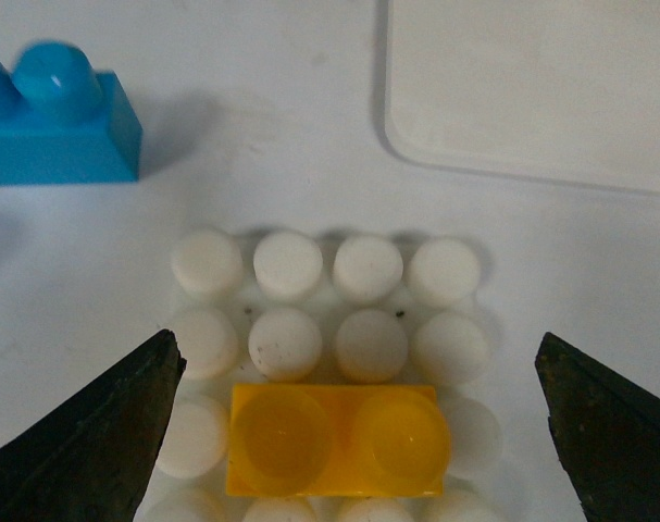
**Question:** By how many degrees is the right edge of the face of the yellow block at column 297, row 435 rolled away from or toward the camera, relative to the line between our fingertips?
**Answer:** away from the camera by 2 degrees

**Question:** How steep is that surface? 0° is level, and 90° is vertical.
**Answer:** 4 degrees

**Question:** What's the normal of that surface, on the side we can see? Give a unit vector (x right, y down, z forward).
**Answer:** (0.10, -0.44, -0.89)

